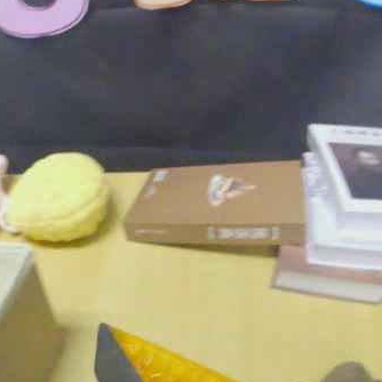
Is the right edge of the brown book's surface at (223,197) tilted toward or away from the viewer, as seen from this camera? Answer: toward
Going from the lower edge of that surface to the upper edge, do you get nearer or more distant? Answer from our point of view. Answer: more distant
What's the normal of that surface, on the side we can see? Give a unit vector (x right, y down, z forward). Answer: (-0.14, -0.82, -0.56)
